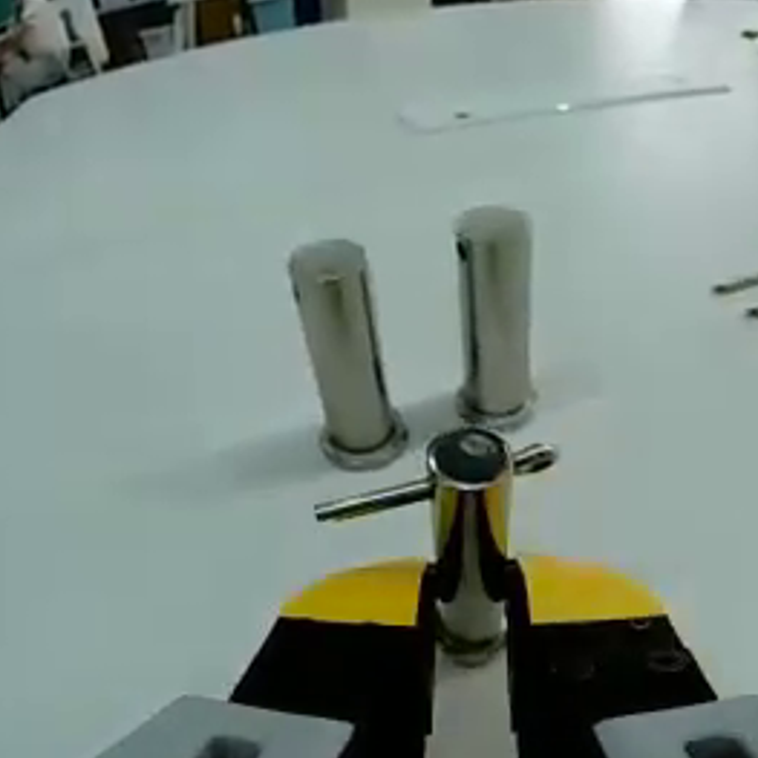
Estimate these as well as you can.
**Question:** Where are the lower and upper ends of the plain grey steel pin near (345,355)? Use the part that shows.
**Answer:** (370,469) and (323,241)

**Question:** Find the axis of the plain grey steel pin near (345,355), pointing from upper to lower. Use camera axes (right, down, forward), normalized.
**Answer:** (0.13, 0.75, 0.65)

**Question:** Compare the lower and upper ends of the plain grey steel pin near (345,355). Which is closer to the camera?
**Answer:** Upper

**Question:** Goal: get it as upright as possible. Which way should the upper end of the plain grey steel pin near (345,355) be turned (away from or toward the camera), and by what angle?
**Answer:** Turn it 1 degree toward the camera

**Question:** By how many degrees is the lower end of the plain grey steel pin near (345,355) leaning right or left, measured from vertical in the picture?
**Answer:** 12 degrees right

